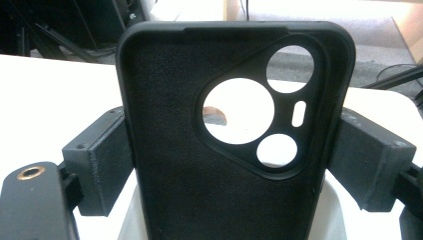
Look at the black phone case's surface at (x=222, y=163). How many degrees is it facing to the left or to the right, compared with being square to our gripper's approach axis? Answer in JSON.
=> {"direction": "left", "degrees": 1}
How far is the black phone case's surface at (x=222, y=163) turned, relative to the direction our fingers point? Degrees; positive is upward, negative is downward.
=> -1
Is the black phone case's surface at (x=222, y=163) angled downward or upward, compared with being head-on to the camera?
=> Down
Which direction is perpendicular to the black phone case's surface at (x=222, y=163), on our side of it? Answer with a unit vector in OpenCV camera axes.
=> (-0.02, 0.33, -0.94)
